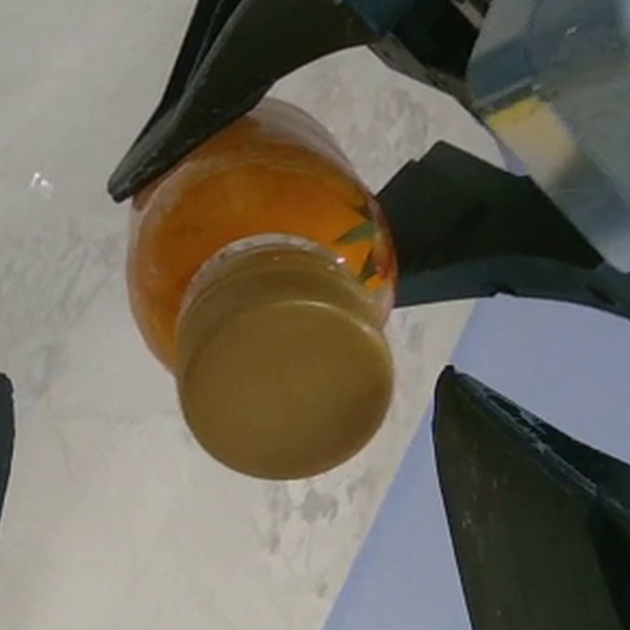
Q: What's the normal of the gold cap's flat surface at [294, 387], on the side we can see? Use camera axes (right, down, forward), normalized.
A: x=0.15, y=0.41, z=-0.90
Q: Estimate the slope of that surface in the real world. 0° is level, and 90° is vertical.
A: 44 degrees
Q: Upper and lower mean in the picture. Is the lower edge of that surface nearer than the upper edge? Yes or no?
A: no
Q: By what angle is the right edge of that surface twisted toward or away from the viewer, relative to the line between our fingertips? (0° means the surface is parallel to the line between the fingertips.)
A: away by 3 degrees
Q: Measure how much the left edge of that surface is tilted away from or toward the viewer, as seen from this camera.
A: toward by 8 degrees
